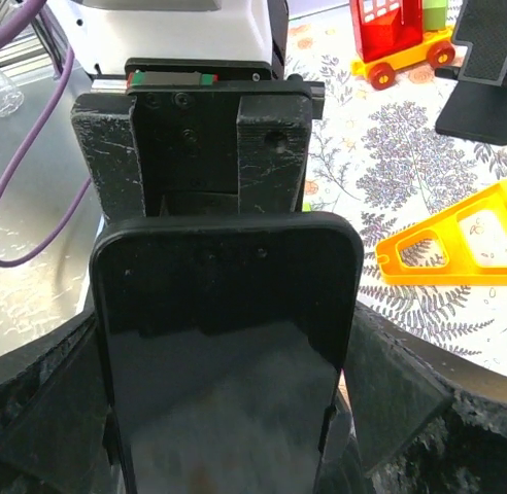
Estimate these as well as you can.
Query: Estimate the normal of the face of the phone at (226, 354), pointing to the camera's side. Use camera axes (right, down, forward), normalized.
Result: [0.13, 0.42, -0.90]
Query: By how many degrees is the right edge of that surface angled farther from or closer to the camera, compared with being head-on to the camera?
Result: farther by 6°
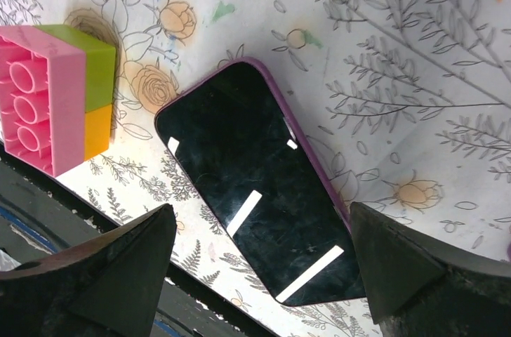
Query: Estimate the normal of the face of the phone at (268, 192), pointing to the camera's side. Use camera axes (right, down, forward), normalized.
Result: [-0.32, 0.44, -0.84]
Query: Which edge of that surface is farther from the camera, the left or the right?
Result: left
